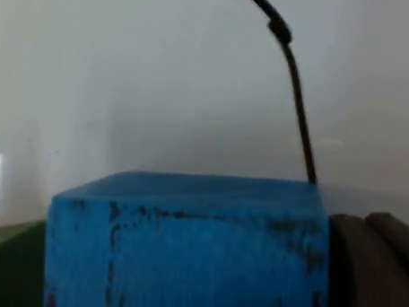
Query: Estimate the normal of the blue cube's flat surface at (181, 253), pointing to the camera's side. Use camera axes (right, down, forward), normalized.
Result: x=-0.14, y=-0.02, z=-0.99
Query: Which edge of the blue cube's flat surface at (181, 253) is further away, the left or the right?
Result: the left edge
